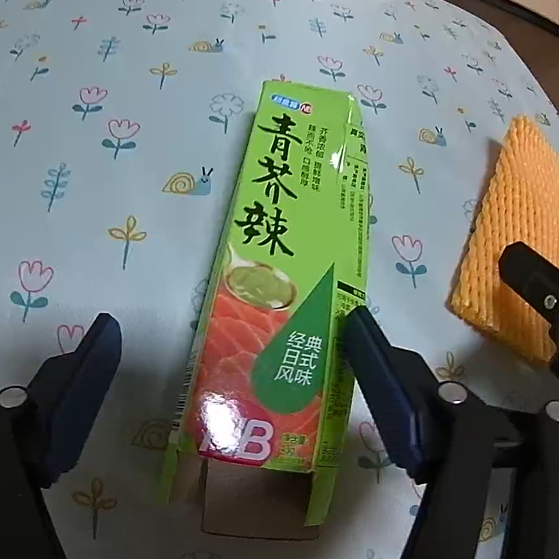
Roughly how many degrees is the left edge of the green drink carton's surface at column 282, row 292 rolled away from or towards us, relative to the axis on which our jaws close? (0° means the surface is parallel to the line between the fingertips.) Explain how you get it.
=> Normal (right, down, forward): [0.21, -0.37, -0.91]
Line between the fingertips: [0.99, -0.01, 0.14]
Result: Towards by 5 degrees
